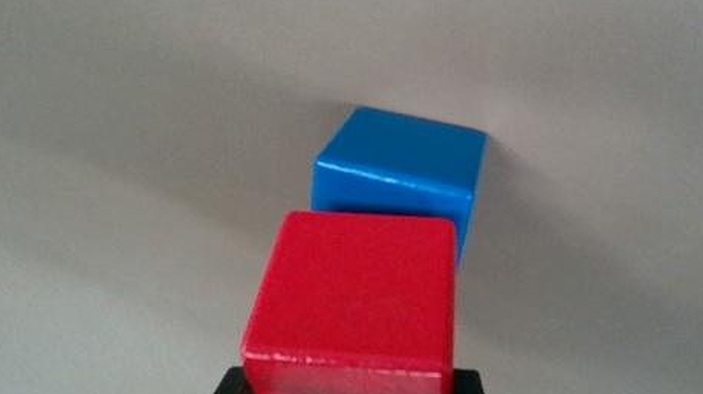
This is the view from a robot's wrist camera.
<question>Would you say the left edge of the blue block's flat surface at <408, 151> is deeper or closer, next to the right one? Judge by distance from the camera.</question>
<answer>closer</answer>
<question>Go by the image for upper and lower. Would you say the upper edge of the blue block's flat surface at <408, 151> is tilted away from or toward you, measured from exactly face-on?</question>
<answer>away</answer>
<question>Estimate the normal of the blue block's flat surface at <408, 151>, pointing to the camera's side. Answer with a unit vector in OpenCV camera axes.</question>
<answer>[0.09, -0.86, -0.51]</answer>
